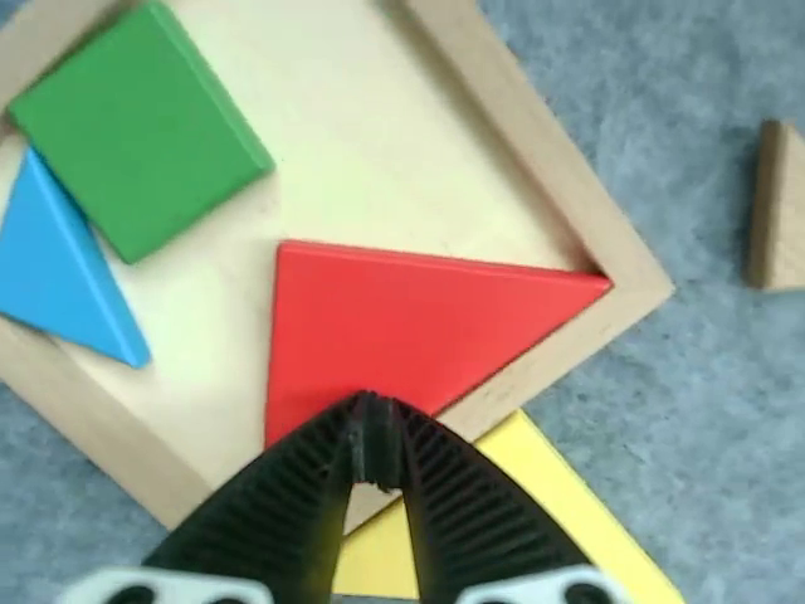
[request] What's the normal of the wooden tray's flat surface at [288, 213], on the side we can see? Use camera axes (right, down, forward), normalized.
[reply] (-0.01, 0.26, -0.97)
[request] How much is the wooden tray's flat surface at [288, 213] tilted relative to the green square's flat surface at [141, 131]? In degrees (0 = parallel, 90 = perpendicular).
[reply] 2 degrees
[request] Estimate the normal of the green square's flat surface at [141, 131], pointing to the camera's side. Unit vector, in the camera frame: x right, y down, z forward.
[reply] (-0.05, 0.27, -0.96)
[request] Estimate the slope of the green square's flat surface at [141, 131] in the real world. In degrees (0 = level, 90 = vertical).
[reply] 3 degrees
